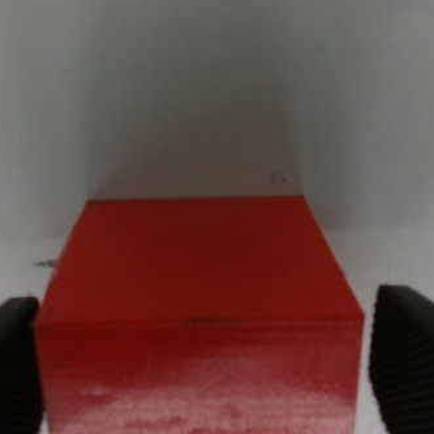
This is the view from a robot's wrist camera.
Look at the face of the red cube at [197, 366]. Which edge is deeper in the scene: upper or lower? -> lower
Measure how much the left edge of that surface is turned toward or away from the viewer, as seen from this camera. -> toward by 3°
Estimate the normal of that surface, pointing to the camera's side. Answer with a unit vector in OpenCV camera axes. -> x=0.08, y=0.37, z=-0.92
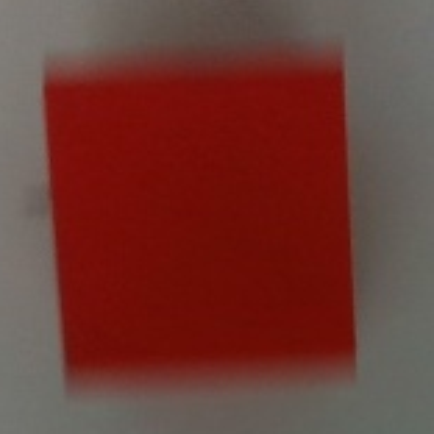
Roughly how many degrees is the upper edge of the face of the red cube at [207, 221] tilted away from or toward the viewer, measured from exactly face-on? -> away by 3°
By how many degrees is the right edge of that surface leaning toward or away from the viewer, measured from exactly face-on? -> toward by 1°
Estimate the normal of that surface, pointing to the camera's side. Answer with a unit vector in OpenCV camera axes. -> x=-0.01, y=-0.05, z=-1.00
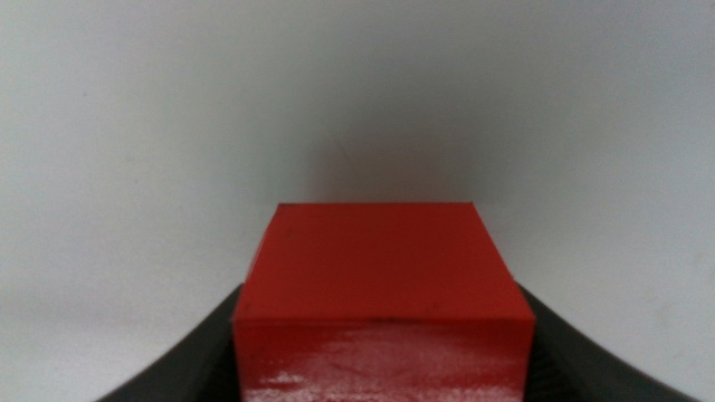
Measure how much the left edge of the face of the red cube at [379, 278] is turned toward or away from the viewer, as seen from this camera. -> toward by 6°
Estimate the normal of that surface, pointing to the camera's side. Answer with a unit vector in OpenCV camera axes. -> x=0.04, y=-0.91, z=-0.41
